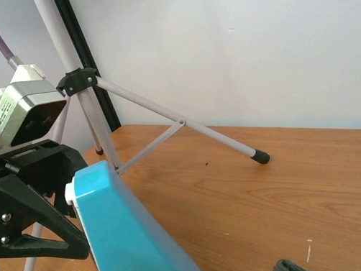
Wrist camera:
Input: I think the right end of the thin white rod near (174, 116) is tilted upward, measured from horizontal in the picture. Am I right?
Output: Nope
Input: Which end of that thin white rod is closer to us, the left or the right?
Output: Left
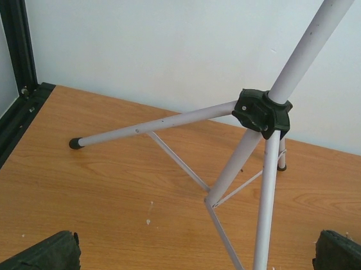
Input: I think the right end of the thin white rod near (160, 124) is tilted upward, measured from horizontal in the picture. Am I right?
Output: Yep
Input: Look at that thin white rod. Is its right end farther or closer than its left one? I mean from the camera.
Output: Closer
